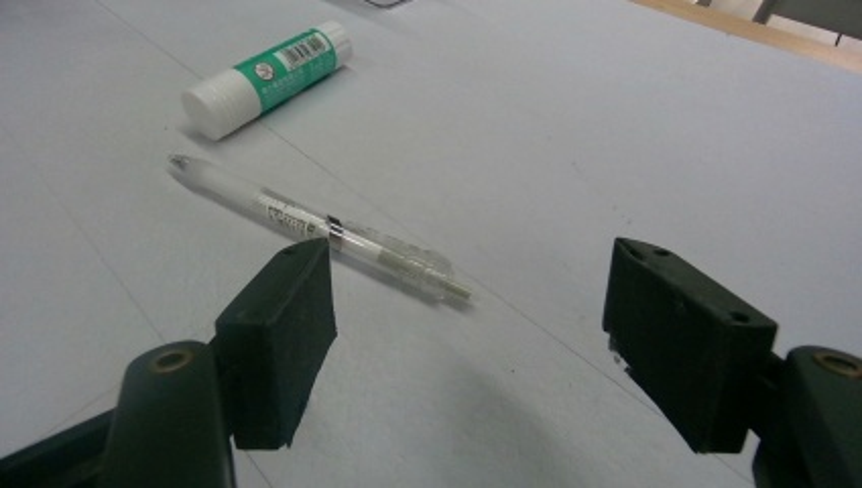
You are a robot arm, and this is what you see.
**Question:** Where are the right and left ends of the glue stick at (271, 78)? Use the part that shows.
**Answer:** (347, 38) and (191, 120)

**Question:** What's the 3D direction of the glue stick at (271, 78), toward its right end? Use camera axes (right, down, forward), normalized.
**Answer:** [0.56, -0.61, 0.56]

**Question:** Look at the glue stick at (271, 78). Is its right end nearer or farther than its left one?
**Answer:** Farther.

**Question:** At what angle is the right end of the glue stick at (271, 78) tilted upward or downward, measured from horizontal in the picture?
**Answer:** Up by 28 deg.

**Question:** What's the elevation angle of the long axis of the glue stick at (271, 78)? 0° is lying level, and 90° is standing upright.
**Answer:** 1 deg.

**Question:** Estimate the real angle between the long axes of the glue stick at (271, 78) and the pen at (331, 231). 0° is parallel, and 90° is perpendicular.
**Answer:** 81 deg.

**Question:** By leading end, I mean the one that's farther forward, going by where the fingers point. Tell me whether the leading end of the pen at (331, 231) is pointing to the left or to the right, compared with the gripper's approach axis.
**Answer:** Left.

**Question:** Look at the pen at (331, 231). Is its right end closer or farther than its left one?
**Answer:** Closer.

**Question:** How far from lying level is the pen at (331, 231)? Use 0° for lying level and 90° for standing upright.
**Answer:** 0 deg.

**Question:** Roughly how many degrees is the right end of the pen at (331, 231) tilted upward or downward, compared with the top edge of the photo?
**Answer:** Down by 22 deg.

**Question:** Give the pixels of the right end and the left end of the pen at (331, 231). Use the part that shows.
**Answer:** (474, 289) and (166, 165)

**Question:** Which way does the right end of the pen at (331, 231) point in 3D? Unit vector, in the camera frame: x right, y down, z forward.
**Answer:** [0.90, 0.35, -0.25]

